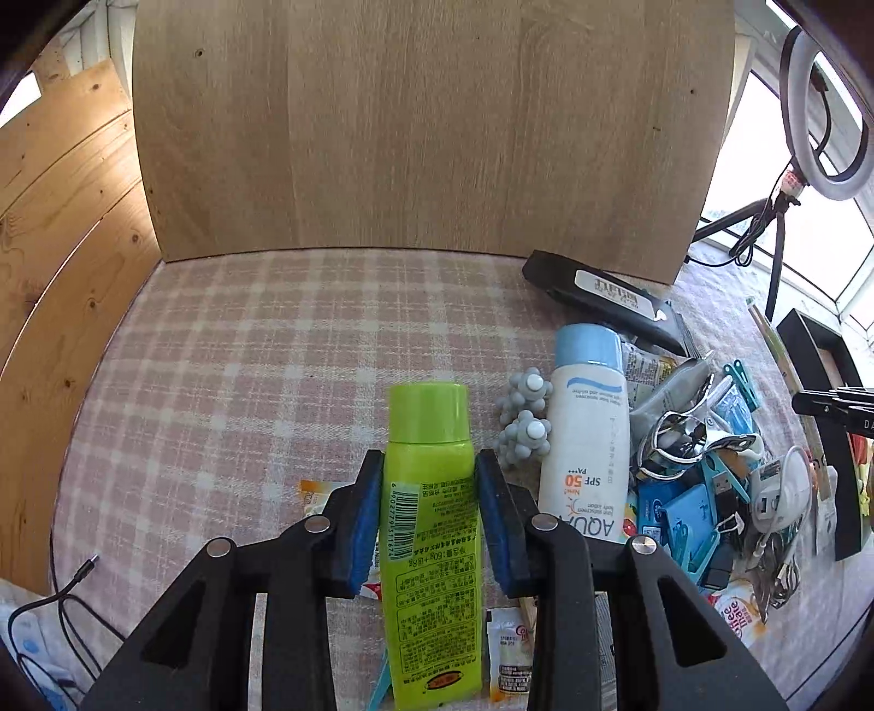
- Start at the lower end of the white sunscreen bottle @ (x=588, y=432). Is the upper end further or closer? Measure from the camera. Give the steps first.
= Ends: upper (x=588, y=323); lower (x=577, y=542)
Axis, lower to upper (right, down, forward): [0.21, -0.85, 0.48]
Result: further
